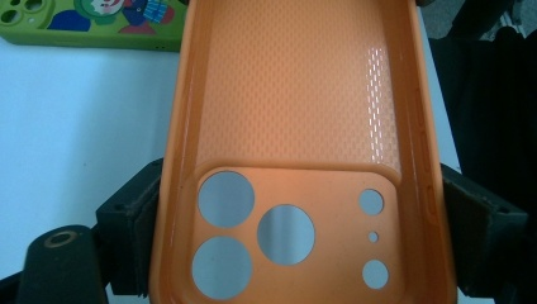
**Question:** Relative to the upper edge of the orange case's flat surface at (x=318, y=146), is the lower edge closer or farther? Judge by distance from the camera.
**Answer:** closer

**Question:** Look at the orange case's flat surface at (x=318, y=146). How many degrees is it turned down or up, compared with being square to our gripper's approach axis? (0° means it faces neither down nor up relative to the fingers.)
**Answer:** up by 35°

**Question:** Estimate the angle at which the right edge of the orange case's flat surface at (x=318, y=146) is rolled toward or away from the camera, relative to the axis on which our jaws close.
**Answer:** away by 2°

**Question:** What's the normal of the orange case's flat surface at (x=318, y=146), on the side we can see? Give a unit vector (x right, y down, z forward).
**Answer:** x=0.04, y=-0.30, z=-0.95

